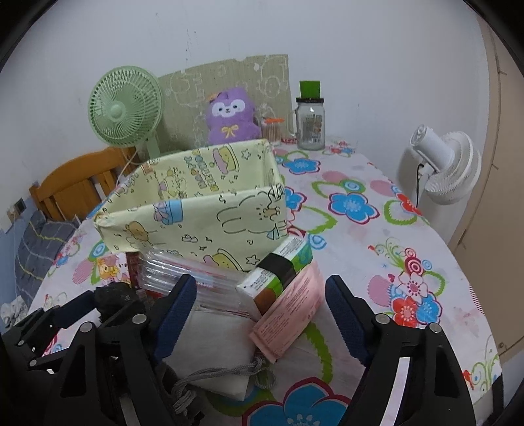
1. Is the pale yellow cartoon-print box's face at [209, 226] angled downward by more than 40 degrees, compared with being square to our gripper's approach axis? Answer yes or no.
no
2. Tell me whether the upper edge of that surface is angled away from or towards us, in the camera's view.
towards
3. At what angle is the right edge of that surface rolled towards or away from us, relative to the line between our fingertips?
away by 6 degrees
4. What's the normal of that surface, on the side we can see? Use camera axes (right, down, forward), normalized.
[0.11, 0.58, -0.81]
